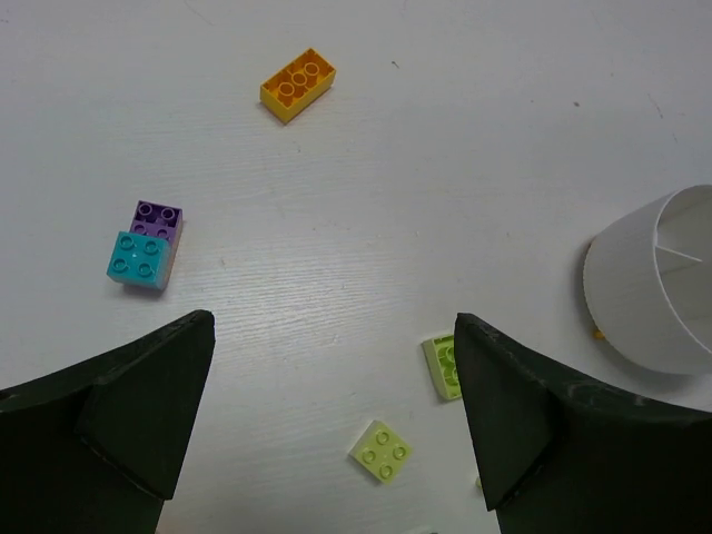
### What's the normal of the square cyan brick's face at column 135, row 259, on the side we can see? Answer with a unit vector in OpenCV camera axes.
x=0.26, y=-0.25, z=-0.93

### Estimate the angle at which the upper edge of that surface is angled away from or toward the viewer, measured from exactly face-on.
16 deg away from the viewer

